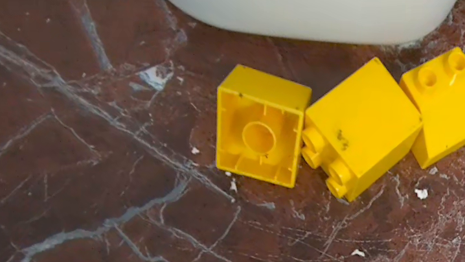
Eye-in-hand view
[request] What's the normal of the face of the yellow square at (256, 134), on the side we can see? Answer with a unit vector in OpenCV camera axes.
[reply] [-0.27, 0.34, -0.90]
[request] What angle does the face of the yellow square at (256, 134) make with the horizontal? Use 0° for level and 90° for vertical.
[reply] 45 degrees.
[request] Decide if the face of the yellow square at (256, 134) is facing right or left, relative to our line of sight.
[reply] Left.
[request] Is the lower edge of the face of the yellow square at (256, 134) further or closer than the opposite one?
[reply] Further.
